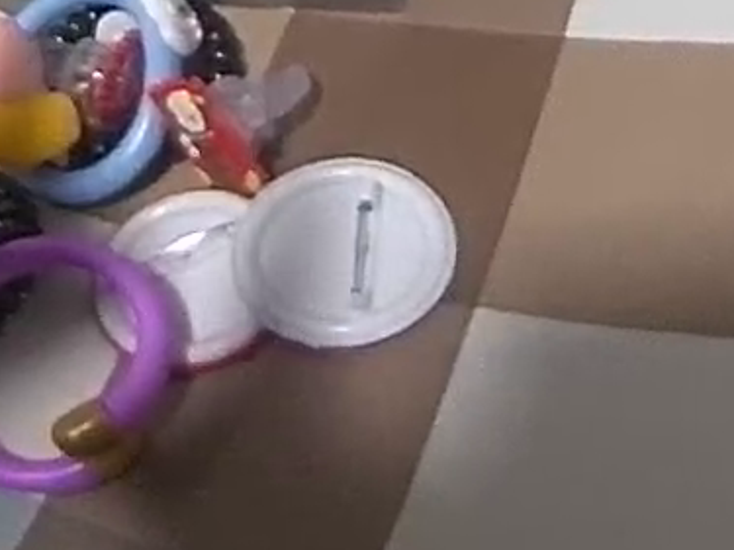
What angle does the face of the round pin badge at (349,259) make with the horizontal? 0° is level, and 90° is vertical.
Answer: 6°
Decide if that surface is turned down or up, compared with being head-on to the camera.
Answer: up
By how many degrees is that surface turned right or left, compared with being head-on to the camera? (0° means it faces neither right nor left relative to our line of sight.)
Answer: left by 14°
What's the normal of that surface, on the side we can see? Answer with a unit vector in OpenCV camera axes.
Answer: x=-0.21, y=-0.42, z=-0.88
